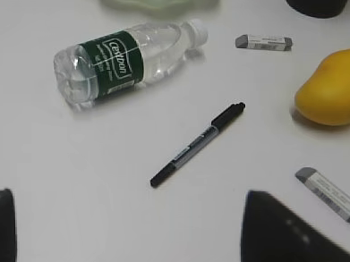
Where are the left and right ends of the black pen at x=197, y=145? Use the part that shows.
x=151, y=186 and x=243, y=103
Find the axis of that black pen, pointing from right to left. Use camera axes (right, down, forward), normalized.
x=-0.64, y=0.55, z=-0.53
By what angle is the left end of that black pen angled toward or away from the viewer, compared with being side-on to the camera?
toward the viewer by 34 deg
